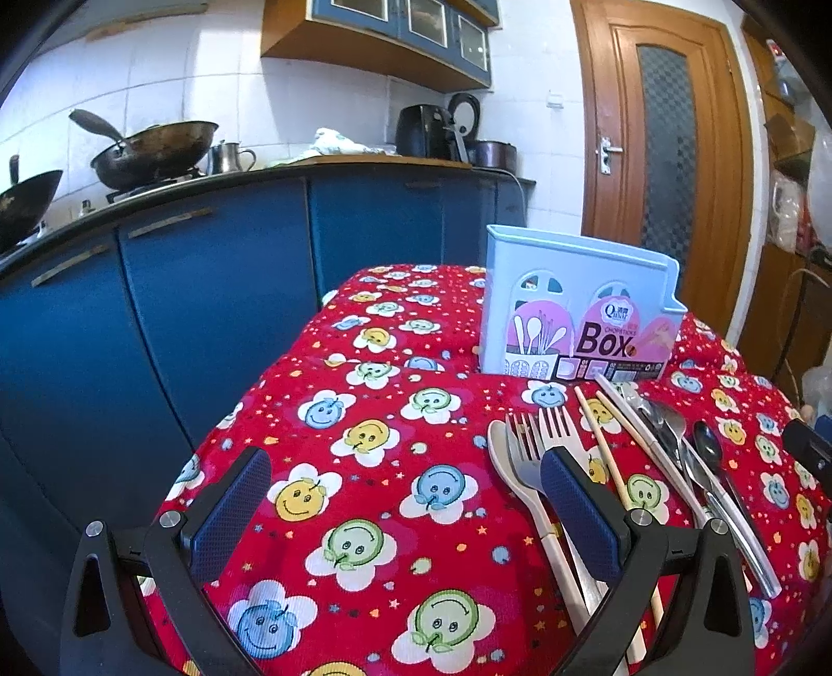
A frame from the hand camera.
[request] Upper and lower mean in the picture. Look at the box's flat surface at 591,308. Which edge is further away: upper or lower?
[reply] The lower edge
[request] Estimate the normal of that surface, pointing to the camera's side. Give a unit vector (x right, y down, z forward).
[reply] [-0.12, 0.43, -0.90]
